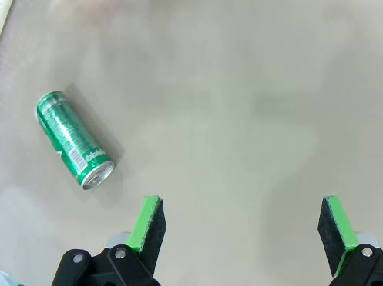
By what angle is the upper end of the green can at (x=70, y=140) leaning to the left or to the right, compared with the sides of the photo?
Left by 34°.
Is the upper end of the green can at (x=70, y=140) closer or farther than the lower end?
Farther.
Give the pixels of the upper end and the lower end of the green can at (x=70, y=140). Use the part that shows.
(x=43, y=96) and (x=100, y=182)
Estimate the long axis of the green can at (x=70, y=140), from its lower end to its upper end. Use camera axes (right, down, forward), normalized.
[-0.67, -0.71, 0.20]
